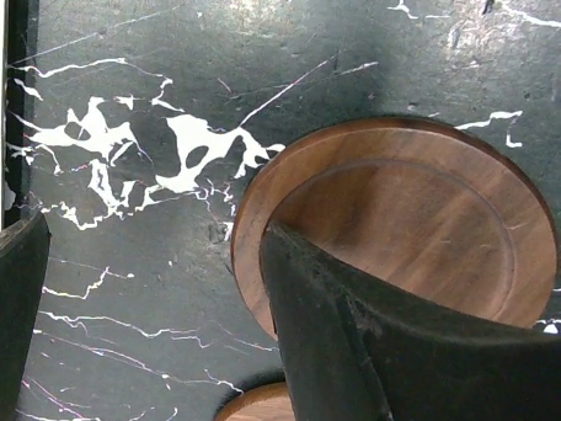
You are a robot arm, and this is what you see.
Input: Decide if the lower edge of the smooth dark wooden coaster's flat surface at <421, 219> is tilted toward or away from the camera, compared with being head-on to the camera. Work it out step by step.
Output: Normal (right, down, forward): (-0.06, 0.45, -0.89)
Result: away from the camera
